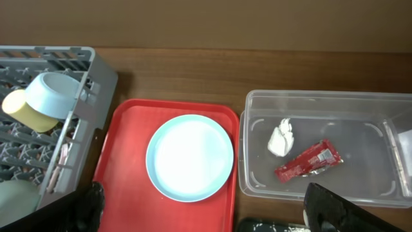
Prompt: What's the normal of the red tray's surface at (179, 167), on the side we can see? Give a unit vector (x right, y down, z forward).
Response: x=-0.10, y=-0.39, z=-0.92

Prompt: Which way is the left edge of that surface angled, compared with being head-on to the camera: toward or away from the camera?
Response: away from the camera

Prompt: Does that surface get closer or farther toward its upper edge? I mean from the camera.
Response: farther

